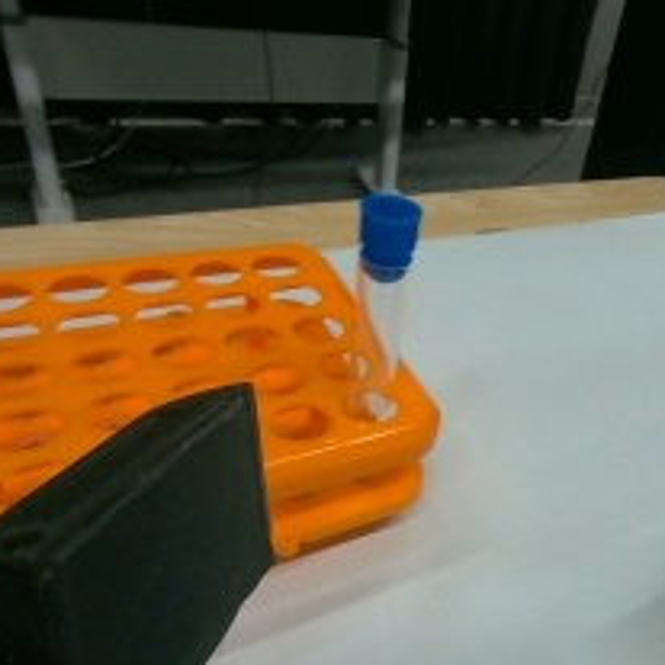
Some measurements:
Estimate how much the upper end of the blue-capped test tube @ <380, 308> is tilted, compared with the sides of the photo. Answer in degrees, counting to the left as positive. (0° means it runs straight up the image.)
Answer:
-6
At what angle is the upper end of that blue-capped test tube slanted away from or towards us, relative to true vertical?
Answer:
towards us by 3°
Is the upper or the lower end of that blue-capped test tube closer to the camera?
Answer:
the upper end
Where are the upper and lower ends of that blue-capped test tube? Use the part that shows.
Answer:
<392, 193> and <370, 419>
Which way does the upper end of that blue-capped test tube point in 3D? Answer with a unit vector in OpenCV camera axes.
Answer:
[0.04, -0.78, -0.62]
